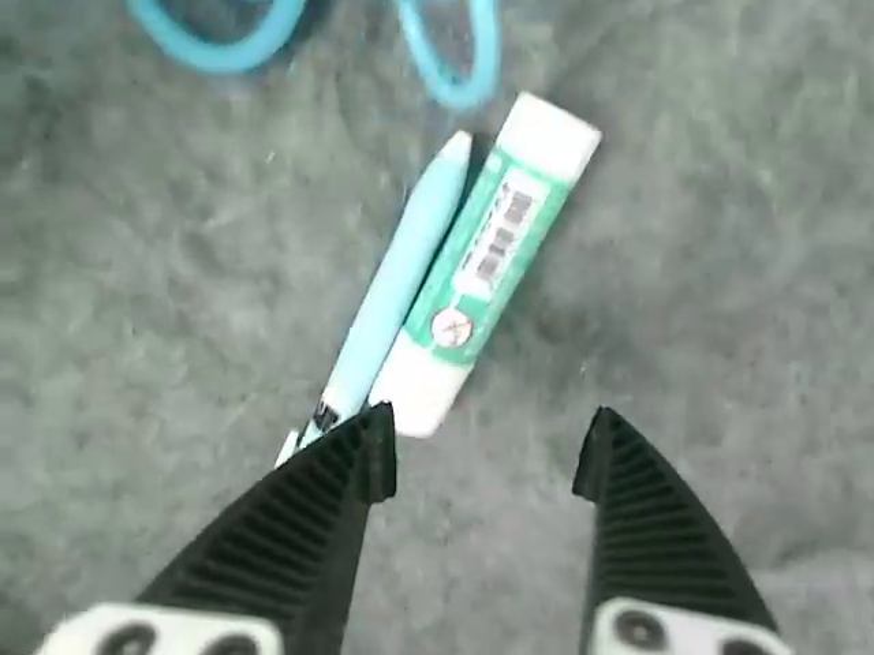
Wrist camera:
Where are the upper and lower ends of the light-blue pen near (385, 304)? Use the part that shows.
(466, 133) and (303, 477)
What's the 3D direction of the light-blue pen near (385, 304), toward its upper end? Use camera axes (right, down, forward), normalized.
x=0.43, y=-0.85, z=-0.31
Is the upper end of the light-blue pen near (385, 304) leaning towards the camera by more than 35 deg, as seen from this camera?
No.
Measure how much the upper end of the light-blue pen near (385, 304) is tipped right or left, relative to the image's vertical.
25 deg right.
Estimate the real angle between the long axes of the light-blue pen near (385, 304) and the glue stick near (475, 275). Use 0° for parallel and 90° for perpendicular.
0 deg.
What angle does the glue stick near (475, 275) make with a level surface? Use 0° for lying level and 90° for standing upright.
1 deg.
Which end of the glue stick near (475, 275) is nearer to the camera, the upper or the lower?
The upper end.
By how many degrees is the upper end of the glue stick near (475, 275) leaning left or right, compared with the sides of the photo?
27 deg right.
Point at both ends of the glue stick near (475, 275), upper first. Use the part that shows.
(560, 109) and (394, 430)
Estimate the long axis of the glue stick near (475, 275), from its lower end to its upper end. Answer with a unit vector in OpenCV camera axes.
x=0.43, y=-0.85, z=-0.31
